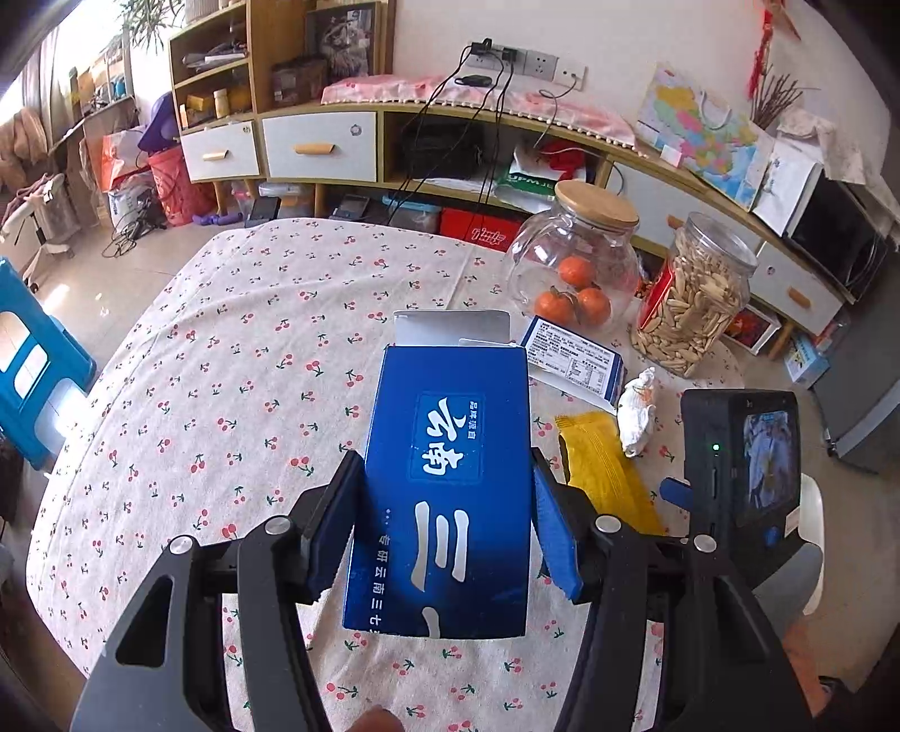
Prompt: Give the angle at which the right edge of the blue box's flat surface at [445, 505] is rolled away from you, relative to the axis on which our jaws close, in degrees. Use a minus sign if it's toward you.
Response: -3

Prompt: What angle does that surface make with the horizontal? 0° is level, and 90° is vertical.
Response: 7°

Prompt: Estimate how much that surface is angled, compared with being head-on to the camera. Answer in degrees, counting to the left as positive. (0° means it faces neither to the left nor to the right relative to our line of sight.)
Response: 2

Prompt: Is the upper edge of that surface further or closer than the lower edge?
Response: further

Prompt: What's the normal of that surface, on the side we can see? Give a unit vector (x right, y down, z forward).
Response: [-0.03, -0.56, -0.82]

